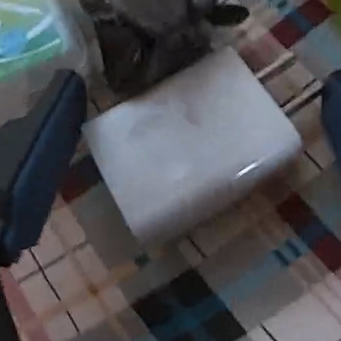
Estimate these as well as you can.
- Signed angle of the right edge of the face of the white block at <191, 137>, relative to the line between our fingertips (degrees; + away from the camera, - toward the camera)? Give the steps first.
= Normal (right, down, forward): [-0.18, -0.19, -0.96]
Line between the fingertips: [1.00, 0.02, -0.05]
Result: -7
